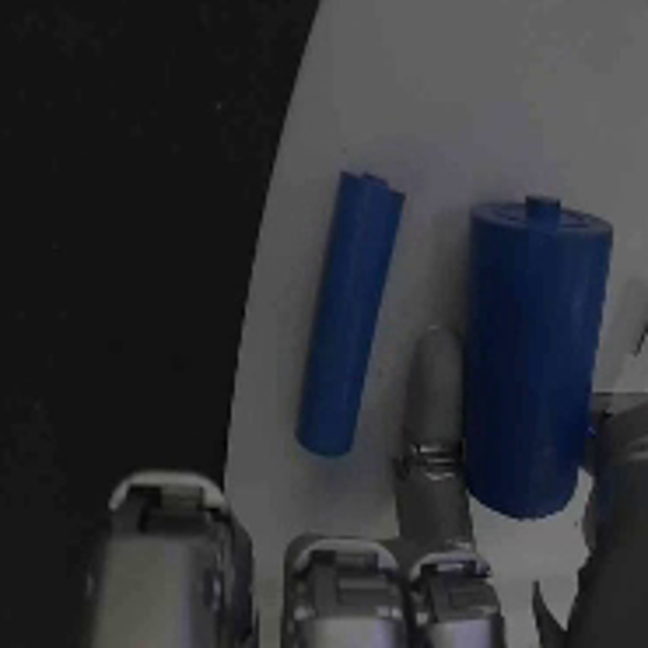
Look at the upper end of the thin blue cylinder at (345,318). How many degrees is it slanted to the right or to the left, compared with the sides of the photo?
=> 11 degrees right
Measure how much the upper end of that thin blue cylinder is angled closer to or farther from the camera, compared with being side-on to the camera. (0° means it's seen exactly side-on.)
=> 14 degrees closer
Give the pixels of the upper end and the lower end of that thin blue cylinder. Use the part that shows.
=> (376,178) and (321,457)
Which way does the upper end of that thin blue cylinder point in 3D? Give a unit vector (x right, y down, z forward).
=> [0.21, -0.94, -0.25]
